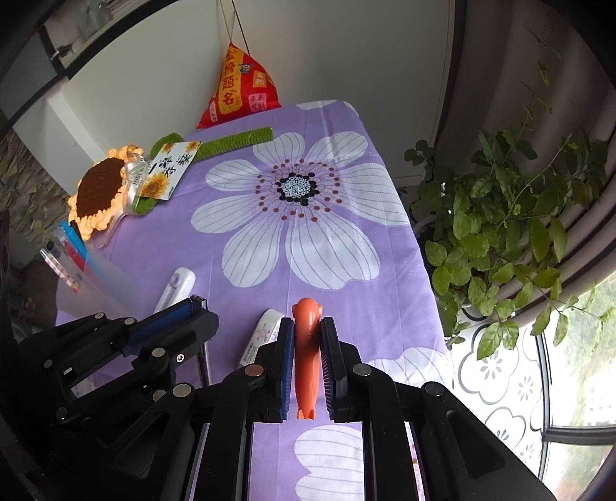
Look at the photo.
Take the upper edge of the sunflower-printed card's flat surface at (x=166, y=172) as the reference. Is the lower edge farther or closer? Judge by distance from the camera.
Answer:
Closer.
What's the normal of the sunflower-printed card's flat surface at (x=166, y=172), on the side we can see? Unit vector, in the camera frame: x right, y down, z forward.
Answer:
(-0.06, -0.38, -0.92)
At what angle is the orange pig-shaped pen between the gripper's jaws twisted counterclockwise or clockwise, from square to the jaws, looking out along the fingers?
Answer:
Counterclockwise by 1°.
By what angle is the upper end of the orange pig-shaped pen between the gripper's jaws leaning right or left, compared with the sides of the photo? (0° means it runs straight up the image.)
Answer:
Left by 1°.
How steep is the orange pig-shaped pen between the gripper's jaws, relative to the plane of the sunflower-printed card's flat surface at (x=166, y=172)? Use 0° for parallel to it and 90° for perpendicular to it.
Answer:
11°.
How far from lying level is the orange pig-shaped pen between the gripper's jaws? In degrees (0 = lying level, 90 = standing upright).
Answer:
17°.
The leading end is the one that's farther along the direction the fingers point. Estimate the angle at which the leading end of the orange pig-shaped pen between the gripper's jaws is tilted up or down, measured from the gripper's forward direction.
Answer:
Up by 67°.
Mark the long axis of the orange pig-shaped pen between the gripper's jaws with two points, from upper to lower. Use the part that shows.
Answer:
(x=306, y=298) and (x=308, y=419)
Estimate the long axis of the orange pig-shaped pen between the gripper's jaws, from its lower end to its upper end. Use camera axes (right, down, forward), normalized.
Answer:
(-0.02, -0.98, 0.19)
